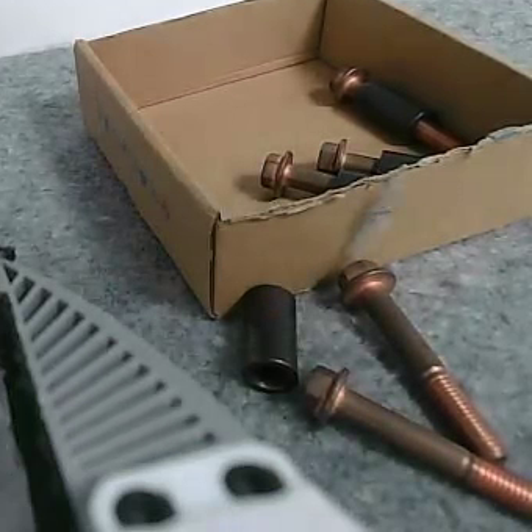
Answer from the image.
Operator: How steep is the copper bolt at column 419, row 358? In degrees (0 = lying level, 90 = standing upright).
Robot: 4°
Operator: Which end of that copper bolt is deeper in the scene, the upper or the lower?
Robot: upper
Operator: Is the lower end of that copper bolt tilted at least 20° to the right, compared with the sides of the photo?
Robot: yes
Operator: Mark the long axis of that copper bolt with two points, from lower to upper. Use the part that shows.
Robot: column 499, row 462 and column 347, row 266
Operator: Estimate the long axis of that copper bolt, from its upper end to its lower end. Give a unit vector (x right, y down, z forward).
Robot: (0.43, 0.70, -0.57)
